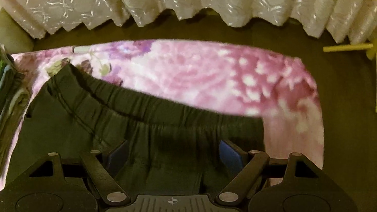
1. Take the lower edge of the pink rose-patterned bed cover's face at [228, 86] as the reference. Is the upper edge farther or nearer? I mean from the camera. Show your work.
Normal (right, down, forward): [-0.19, -0.36, -0.92]
Result: Farther.
